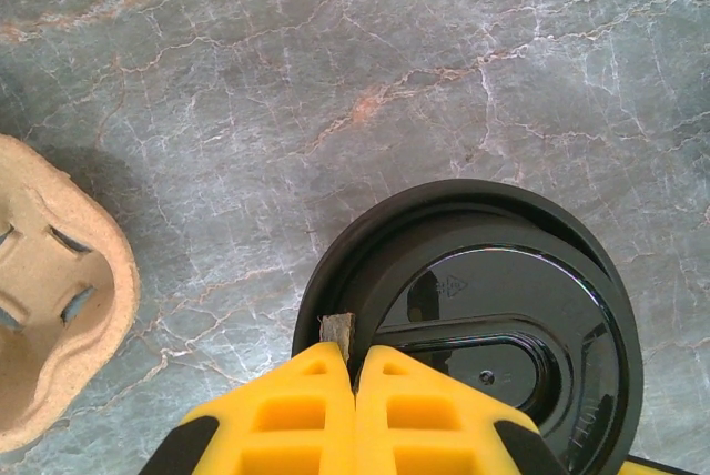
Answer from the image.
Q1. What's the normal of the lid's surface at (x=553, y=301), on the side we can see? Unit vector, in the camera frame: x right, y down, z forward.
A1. x=0.09, y=0.20, z=-0.98

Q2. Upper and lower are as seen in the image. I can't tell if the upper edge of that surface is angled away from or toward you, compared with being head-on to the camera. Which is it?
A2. Toward.

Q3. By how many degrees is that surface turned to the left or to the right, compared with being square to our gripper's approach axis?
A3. 6 degrees right.

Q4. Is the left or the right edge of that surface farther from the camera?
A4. Right.

